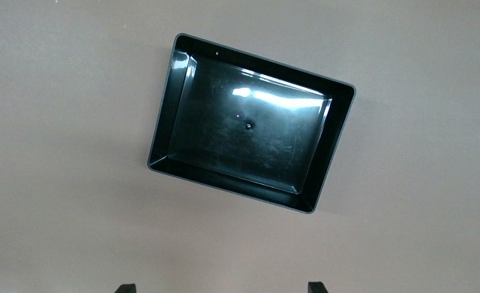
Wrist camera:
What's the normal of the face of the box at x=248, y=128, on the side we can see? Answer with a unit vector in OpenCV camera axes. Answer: [-0.02, 0.09, -1.00]
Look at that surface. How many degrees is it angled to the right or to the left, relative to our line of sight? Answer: 0°.
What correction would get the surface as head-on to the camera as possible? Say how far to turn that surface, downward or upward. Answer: Turn it up by 2°.
